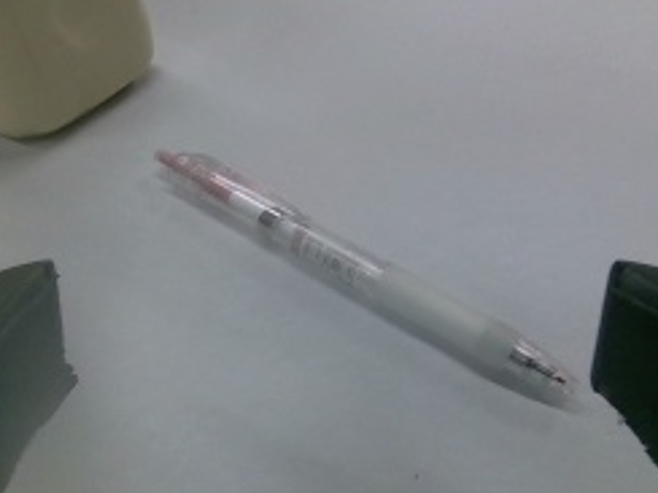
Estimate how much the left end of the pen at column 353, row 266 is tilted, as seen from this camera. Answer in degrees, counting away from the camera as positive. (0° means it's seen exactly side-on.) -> 23
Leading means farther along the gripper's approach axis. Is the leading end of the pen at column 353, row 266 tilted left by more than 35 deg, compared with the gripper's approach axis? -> Yep
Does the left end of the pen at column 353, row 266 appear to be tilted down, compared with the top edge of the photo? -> Nope
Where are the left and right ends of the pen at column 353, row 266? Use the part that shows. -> column 160, row 147 and column 565, row 397
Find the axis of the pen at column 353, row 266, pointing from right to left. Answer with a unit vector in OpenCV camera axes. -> x=-0.78, y=-0.48, z=0.39
